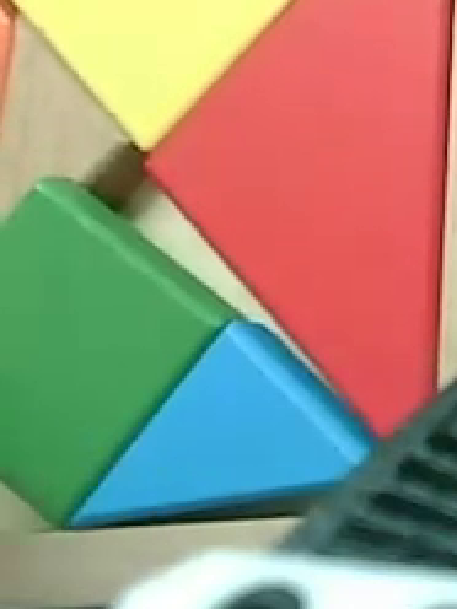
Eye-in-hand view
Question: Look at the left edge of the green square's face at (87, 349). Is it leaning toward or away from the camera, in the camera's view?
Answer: away

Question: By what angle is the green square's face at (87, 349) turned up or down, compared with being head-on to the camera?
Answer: 3 degrees up

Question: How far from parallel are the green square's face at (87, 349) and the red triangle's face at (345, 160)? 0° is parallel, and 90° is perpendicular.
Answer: 3 degrees

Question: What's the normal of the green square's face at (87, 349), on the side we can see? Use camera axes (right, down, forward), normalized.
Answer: [-0.58, -0.07, -0.81]

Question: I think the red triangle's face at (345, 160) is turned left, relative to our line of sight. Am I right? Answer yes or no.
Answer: yes

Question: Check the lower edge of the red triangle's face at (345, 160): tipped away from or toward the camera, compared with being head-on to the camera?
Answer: toward

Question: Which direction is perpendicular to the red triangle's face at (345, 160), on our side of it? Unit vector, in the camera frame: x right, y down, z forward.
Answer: [-0.60, -0.11, -0.79]

